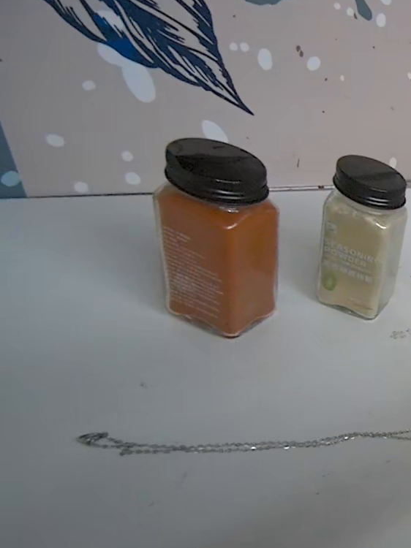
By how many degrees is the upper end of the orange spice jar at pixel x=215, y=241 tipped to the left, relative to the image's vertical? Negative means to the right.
4
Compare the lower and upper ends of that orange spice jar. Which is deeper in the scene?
Lower
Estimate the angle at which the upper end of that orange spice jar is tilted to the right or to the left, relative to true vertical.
0°
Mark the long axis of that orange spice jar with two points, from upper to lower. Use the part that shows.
x=208, y=139 and x=222, y=337
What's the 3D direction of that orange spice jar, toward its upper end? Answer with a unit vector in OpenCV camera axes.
x=0.00, y=-0.83, z=-0.55
